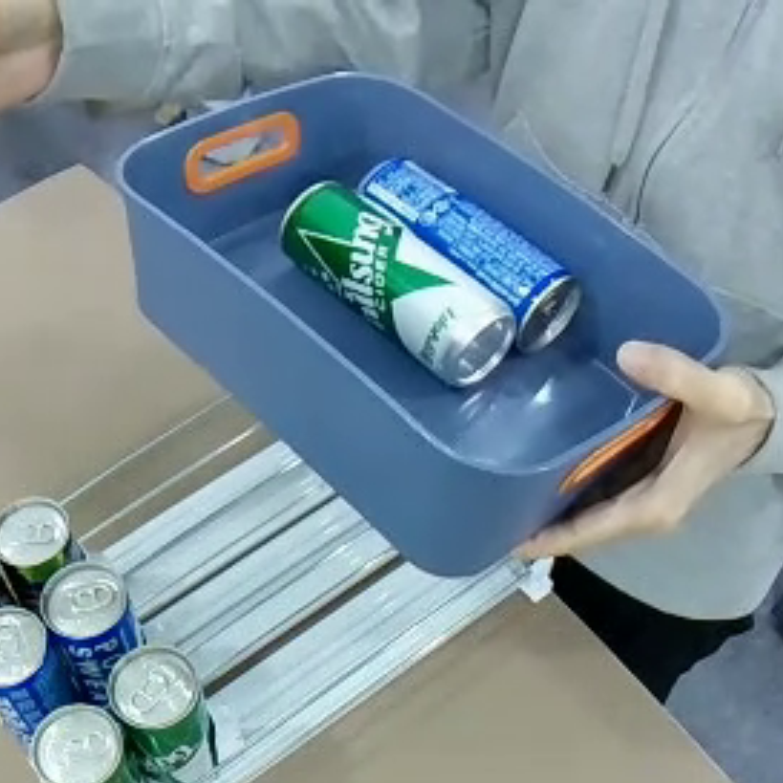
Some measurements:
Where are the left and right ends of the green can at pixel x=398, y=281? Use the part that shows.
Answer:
x=291, y=205 and x=502, y=361
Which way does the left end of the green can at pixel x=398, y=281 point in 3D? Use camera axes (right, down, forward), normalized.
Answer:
(-0.69, -0.58, 0.43)
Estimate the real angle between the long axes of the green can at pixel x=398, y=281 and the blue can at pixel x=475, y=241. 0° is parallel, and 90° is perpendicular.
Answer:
3 deg
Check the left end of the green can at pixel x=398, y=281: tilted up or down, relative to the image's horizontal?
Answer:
Up
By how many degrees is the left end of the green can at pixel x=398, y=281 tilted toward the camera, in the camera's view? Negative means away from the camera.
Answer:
-29
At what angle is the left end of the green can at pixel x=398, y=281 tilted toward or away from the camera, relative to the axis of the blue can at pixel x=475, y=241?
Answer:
3 deg away from the camera
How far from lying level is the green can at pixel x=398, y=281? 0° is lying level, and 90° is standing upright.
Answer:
0 deg
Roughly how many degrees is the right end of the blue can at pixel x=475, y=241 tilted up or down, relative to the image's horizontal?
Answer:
37 deg down
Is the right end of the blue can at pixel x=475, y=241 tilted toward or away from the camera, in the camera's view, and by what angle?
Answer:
24 deg toward the camera
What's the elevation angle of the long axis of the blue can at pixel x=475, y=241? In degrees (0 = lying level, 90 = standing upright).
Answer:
4 deg
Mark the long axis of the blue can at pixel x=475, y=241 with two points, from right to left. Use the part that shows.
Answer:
x=573, y=319 and x=373, y=167
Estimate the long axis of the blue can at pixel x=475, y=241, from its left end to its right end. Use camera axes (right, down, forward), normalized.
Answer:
(0.69, 0.61, -0.38)
